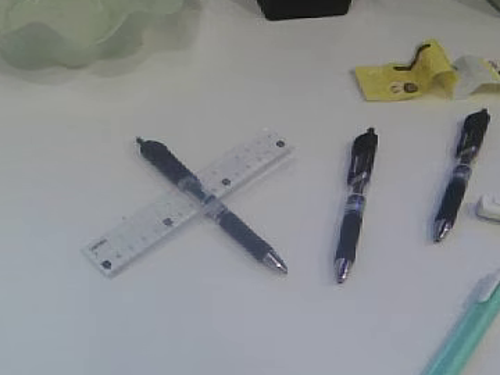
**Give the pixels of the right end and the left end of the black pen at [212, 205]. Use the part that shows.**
[285, 274] and [140, 137]

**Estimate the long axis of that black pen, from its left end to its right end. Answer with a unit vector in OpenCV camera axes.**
[0.67, 0.60, -0.43]

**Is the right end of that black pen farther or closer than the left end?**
Closer

